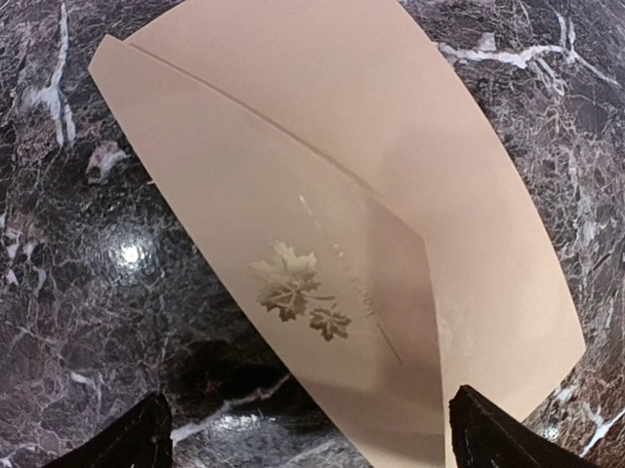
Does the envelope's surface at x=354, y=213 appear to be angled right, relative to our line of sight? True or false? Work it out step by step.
Normal (right, down, forward): (0.11, 0.00, -0.99)
Result: true
